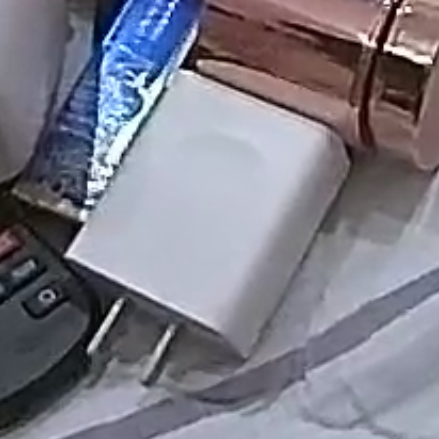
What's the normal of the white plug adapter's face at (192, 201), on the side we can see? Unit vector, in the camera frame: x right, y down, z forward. [-0.16, -0.35, -0.92]
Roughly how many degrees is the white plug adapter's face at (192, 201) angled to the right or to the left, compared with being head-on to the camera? 11 degrees left
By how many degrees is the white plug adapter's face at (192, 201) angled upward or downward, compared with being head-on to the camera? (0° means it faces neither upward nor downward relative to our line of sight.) 22 degrees up
